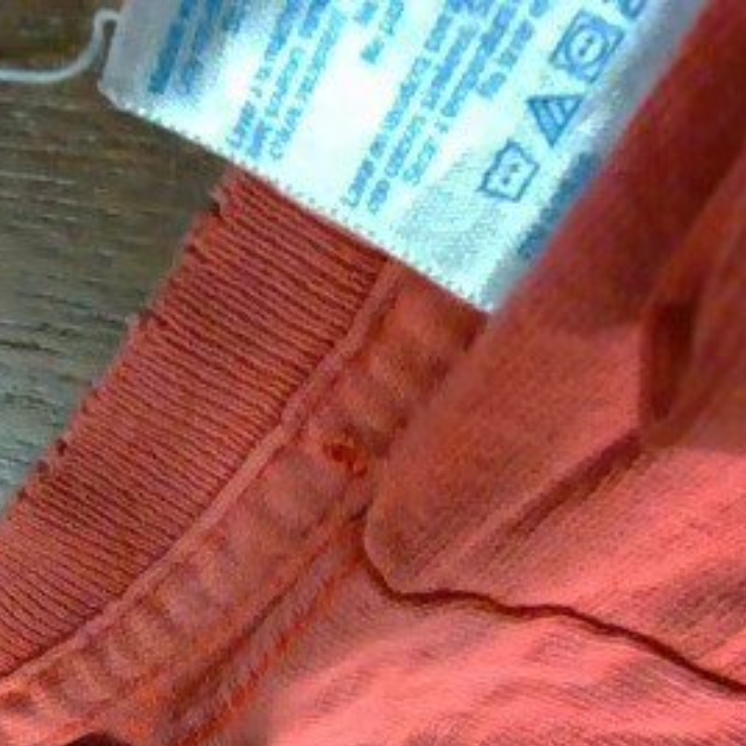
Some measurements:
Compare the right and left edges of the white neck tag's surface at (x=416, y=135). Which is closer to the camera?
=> Right
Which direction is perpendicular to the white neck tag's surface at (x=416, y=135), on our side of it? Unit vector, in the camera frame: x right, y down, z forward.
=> [-0.20, 0.32, -0.93]
